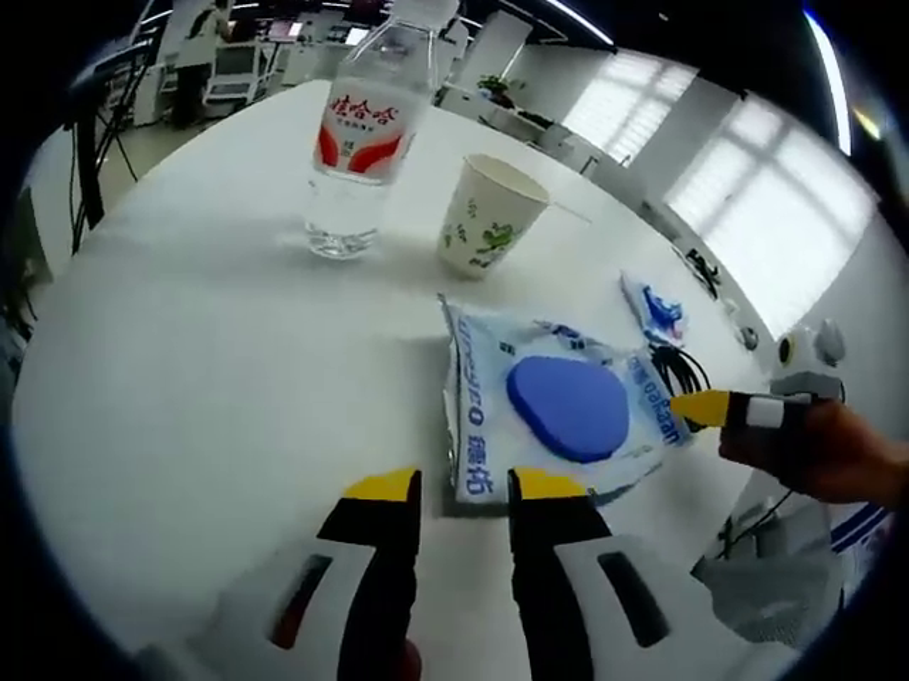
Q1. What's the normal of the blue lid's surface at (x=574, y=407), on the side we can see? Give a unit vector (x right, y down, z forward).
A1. x=0.37, y=-0.59, z=-0.72

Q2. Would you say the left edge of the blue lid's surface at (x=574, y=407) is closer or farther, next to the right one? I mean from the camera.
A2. Closer.

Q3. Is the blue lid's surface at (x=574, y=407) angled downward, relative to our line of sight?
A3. Nope.

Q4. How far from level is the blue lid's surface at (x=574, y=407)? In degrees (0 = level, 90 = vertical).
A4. 2 deg.

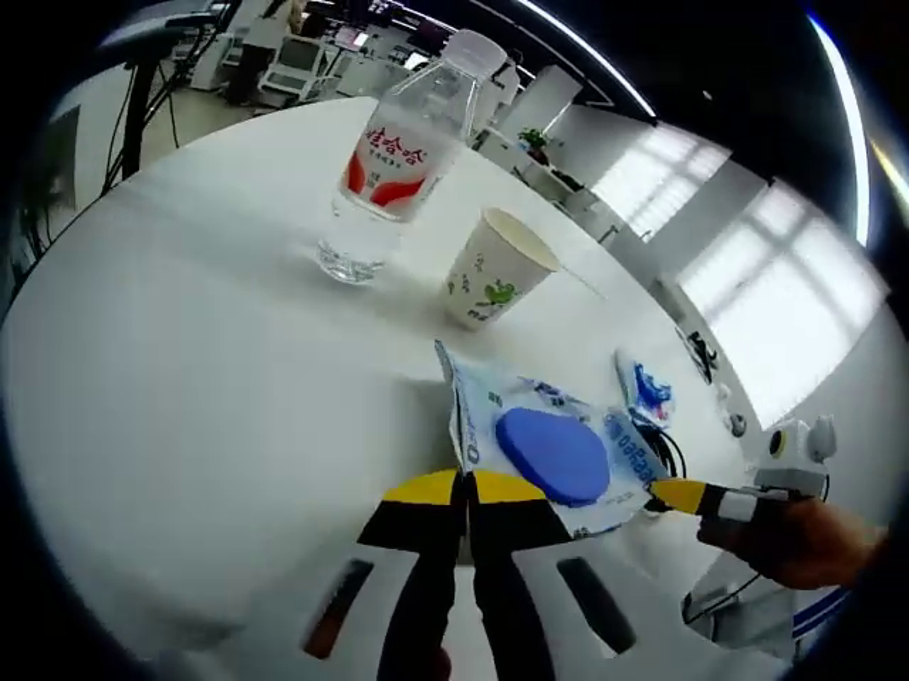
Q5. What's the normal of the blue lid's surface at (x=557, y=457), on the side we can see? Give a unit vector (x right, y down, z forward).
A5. x=0.50, y=-0.63, z=-0.59

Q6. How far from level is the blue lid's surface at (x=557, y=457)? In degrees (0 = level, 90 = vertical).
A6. 4 deg.

